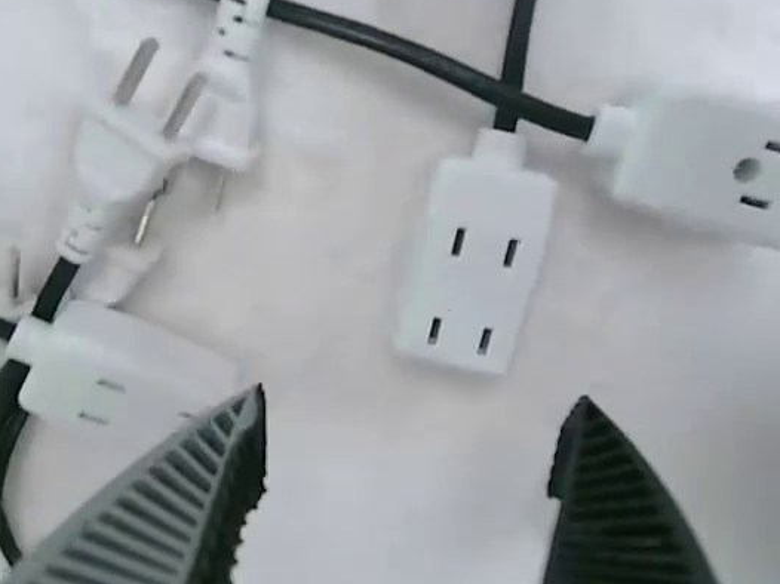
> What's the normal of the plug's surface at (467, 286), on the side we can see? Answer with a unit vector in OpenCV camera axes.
(0.02, 0.28, -0.96)
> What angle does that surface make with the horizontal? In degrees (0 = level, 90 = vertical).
4 degrees
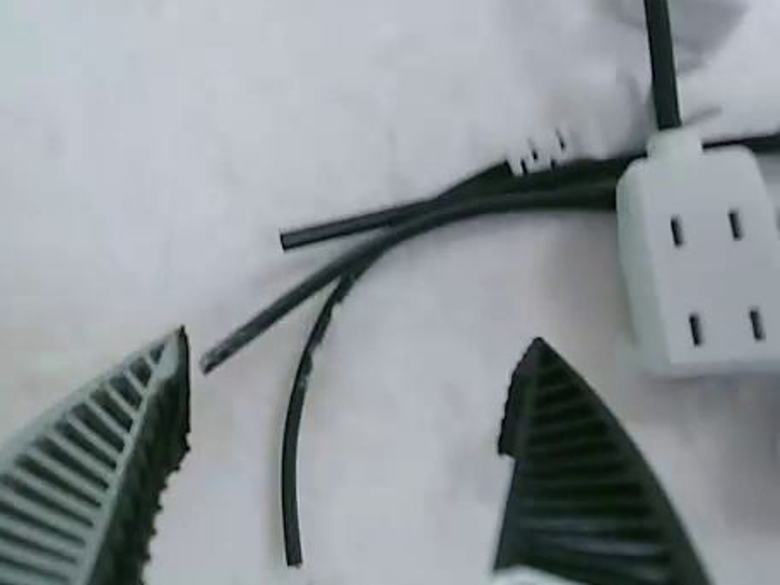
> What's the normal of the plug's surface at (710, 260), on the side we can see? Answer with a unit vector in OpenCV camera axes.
(-0.12, -0.17, -0.98)
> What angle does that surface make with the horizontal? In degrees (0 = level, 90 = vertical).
5 degrees
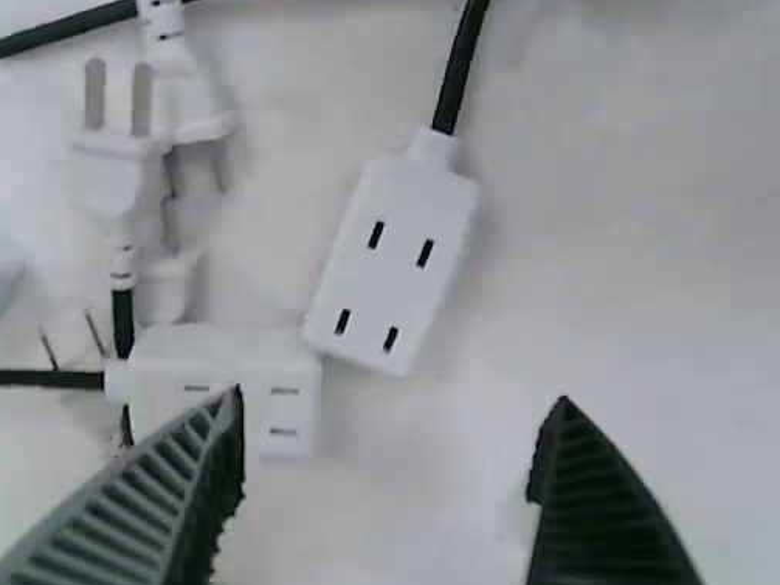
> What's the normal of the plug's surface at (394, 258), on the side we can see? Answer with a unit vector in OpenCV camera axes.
(-0.11, 0.23, -0.97)
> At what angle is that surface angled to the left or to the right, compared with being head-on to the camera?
To the left by 6 degrees
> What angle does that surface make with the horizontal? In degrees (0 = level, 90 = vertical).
3 degrees
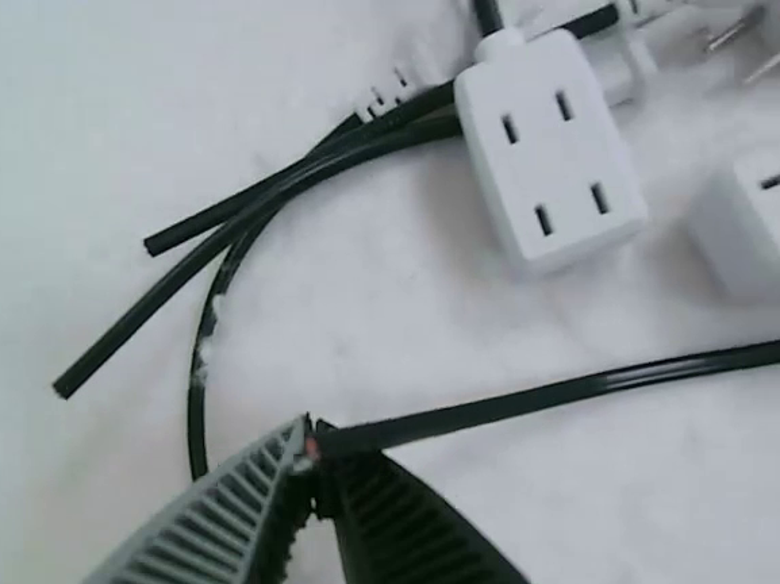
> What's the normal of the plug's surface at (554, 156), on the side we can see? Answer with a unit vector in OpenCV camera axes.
(-0.13, -0.24, -0.96)
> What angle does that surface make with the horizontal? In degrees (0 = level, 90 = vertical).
3 degrees
